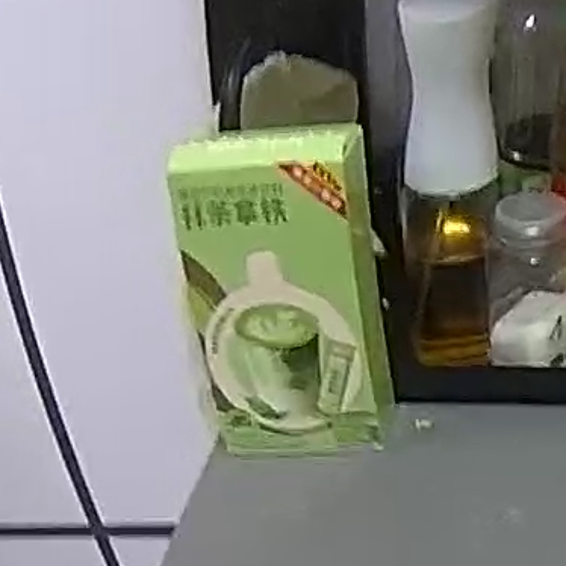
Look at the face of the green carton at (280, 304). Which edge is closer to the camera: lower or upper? the upper edge
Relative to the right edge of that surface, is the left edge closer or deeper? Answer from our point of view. deeper
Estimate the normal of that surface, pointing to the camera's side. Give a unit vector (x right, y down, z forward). [-0.28, 0.52, -0.81]
